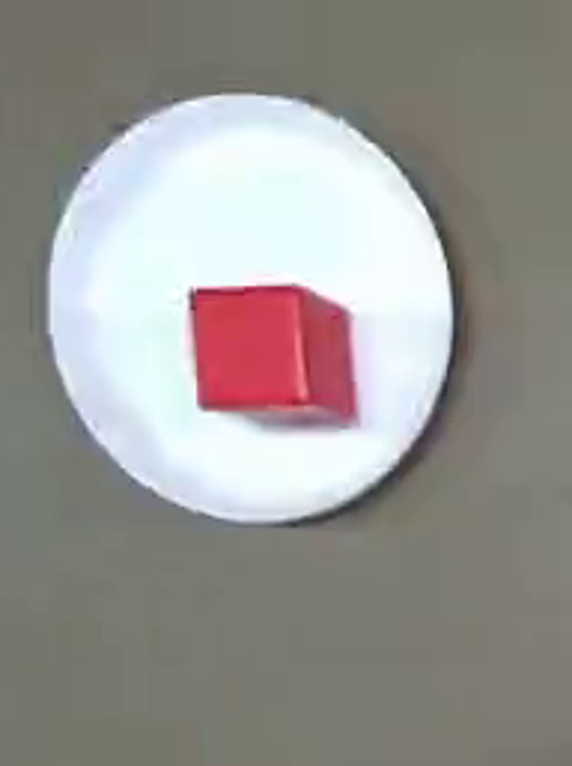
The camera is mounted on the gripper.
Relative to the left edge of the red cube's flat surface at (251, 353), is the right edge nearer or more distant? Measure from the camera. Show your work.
Normal (right, down, forward): (-0.44, -0.15, -0.88)
Result: nearer

